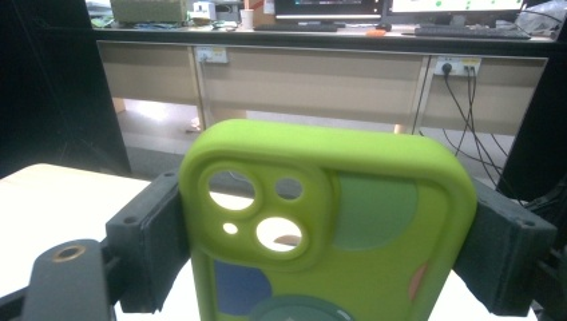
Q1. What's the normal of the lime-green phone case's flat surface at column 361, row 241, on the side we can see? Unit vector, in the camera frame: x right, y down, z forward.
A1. x=-0.11, y=0.37, z=-0.92

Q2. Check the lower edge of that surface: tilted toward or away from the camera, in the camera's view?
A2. Away.

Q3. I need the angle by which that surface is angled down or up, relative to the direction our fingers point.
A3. Down by 4 degrees.

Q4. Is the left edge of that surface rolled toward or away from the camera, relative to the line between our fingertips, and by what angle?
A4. Away by 7 degrees.

